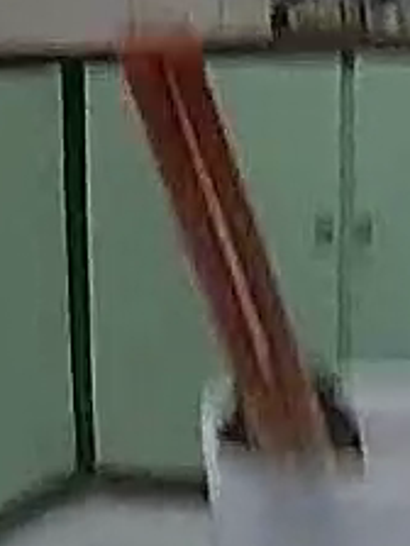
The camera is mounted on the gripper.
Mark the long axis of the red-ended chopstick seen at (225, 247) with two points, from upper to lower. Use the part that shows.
(154, 32) and (296, 465)
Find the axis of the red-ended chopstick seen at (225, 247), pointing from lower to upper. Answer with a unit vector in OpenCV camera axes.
x=-0.28, y=-0.81, z=-0.52
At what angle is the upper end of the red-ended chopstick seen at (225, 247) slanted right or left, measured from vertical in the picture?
18 deg left
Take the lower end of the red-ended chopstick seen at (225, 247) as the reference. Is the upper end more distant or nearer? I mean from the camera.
Nearer
